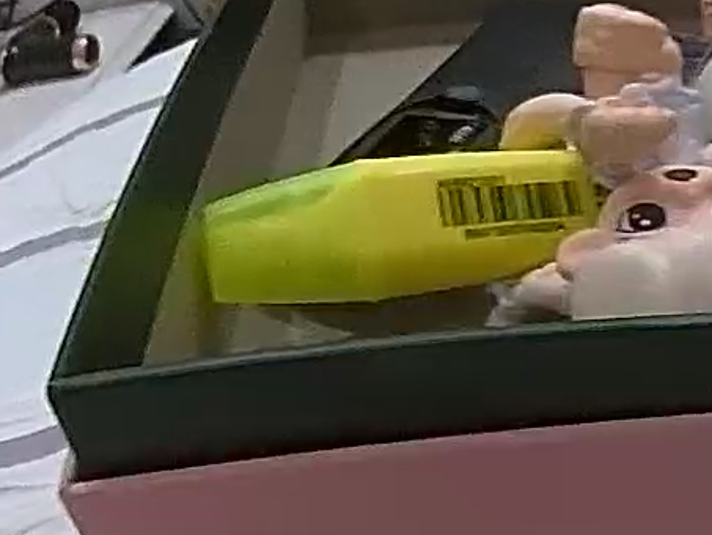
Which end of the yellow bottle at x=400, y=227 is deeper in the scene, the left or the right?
the right end
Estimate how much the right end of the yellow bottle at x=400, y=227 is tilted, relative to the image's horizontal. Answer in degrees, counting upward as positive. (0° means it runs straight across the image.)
8
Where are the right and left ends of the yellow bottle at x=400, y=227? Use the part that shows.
x=598, y=203 and x=205, y=261
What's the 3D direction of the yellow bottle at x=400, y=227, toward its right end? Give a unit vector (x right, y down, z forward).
(0.98, -0.14, 0.15)
